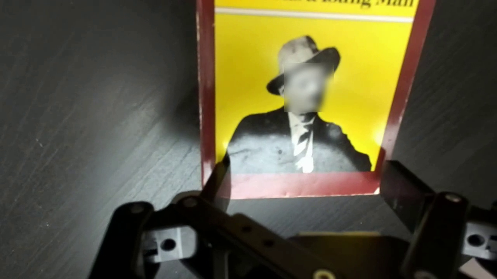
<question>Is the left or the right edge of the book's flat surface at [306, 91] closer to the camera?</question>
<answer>Left</answer>
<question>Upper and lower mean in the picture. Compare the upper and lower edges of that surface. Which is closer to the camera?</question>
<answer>Upper</answer>
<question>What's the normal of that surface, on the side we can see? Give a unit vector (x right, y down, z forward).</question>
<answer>[0.11, 0.39, -0.91]</answer>
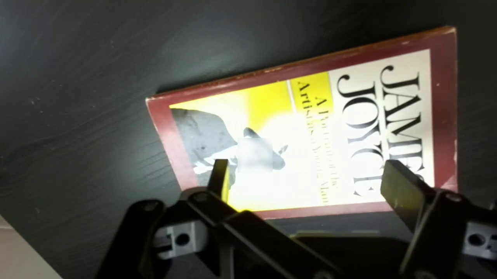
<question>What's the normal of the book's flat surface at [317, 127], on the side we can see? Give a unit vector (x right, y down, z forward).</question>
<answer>[-0.22, 0.44, -0.87]</answer>
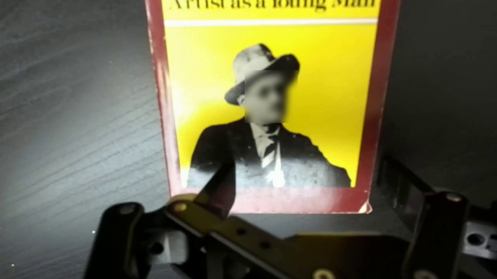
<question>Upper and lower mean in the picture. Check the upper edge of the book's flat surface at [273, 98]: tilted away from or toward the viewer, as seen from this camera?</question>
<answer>Toward</answer>
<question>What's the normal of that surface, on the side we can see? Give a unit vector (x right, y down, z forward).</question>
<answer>[-0.02, 0.29, -0.96]</answer>
